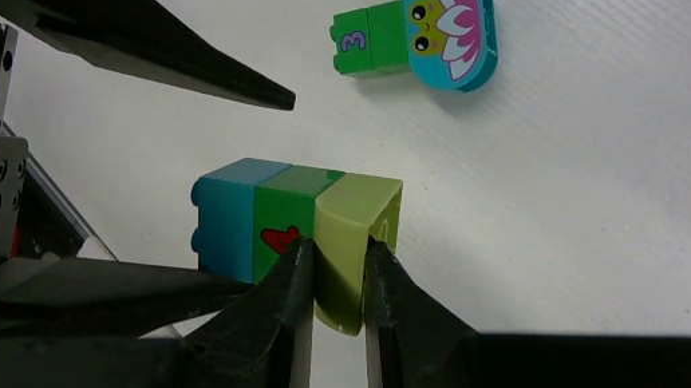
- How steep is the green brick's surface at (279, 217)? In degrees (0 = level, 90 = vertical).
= 7°
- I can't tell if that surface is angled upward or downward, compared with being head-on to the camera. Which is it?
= down
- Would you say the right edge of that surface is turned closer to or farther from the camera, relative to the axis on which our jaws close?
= closer
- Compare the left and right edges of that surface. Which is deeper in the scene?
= left
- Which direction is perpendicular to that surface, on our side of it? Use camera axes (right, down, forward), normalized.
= (-0.35, 0.22, -0.91)
